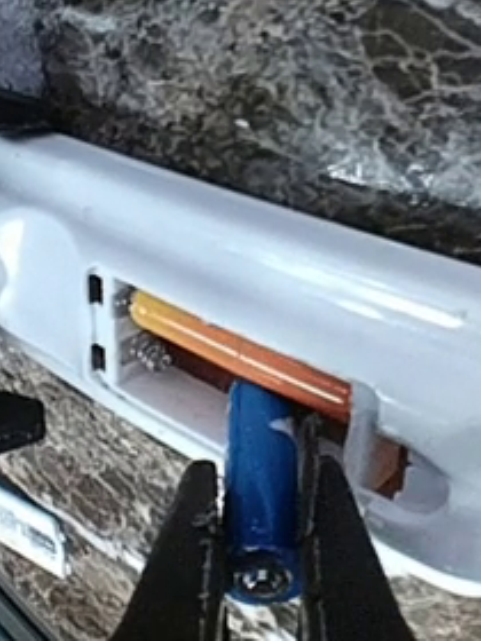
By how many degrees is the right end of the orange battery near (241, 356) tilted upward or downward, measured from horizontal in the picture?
25° downward
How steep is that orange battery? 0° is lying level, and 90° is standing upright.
1°
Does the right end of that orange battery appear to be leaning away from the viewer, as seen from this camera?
no
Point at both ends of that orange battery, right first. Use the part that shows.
(354, 407) and (129, 302)
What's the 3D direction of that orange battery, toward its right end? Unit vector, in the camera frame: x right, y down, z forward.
x=0.77, y=0.34, z=-0.53
